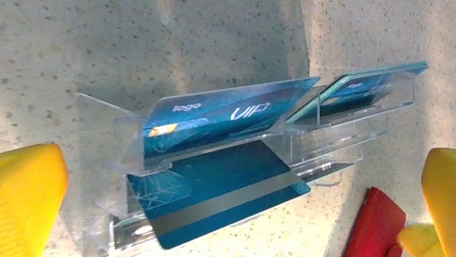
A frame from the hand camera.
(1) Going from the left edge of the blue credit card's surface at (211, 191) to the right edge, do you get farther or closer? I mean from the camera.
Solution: Farther.
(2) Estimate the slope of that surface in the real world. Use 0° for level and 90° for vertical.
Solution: 64 deg.
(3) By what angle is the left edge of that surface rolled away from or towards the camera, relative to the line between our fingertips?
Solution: Towards the camera by 12 deg.
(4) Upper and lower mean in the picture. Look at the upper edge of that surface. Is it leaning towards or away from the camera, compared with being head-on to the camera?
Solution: Away from the camera.
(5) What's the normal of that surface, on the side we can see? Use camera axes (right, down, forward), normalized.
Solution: x=0.19, y=-0.80, z=-0.57
